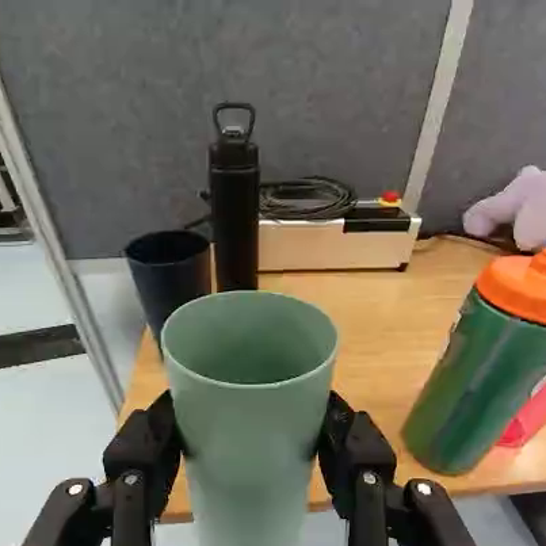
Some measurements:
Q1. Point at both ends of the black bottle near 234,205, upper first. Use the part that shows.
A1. 231,102 and 237,290

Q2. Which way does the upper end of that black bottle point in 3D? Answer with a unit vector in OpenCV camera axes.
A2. [0.03, -0.90, -0.44]

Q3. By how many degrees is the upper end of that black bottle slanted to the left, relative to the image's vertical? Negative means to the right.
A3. 2

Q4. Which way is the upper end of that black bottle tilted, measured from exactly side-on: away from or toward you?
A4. toward

